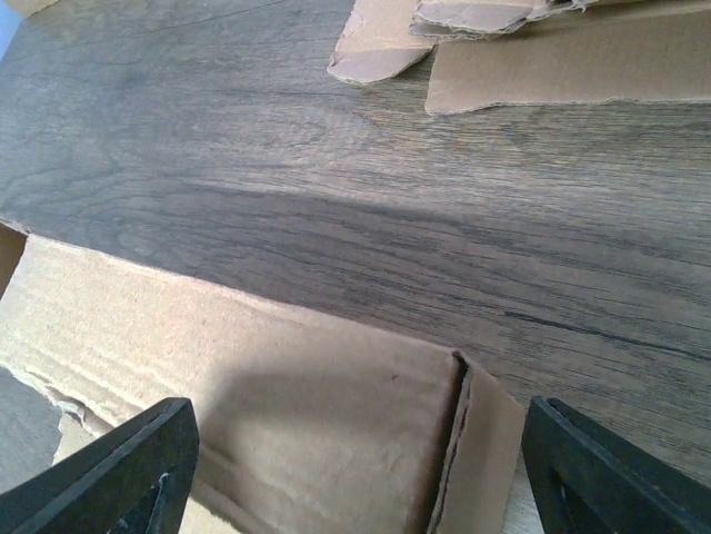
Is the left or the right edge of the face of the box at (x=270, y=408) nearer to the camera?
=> Right.
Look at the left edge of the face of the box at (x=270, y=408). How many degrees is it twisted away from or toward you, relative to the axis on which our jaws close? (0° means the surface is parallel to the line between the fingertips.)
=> 24 degrees away.
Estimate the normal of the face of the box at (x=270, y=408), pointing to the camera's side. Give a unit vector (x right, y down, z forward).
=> [-0.42, -0.35, -0.84]
